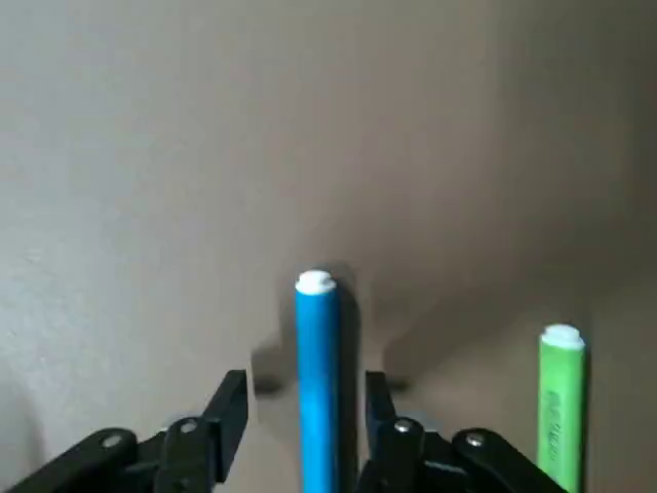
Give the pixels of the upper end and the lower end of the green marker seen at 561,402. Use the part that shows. 563,324 and 558,489
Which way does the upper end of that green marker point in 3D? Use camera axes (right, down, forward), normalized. (-0.07, -0.99, -0.15)
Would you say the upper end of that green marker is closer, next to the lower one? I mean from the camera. Yep.
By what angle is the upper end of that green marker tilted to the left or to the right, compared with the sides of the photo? 2° right.
